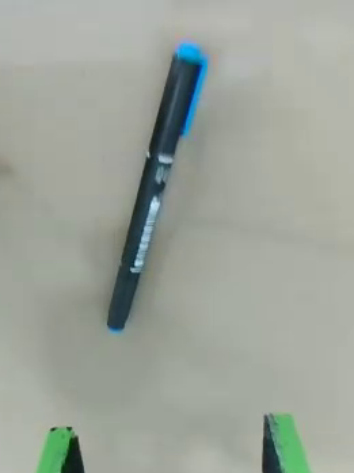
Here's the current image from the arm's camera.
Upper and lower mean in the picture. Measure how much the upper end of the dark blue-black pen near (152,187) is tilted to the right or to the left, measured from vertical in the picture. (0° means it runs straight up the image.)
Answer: 16° to the right
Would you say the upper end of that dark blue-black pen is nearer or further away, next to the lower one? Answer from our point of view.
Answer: Nearer
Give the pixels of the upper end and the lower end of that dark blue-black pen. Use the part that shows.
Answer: (195,45) and (113,331)
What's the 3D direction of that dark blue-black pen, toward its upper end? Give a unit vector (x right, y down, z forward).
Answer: (0.28, -0.89, -0.36)
